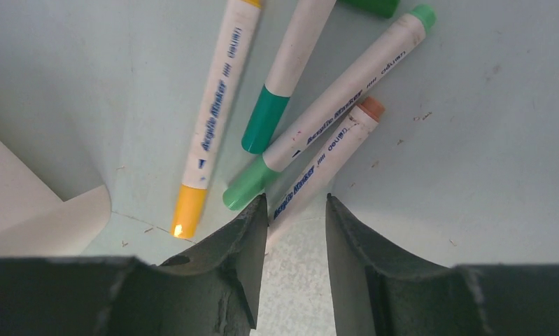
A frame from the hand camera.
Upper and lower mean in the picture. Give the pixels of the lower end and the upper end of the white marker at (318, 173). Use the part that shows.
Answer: (259, 244) and (378, 101)
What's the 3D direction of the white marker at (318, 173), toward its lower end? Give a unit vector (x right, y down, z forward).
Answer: [-0.56, 0.73, 0.40]
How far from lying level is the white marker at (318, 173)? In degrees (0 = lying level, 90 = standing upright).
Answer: 5 degrees
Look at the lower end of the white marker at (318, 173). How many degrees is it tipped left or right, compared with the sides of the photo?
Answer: Left by 40 degrees
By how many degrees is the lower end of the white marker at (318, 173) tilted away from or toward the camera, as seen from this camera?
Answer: Away from the camera by 22 degrees
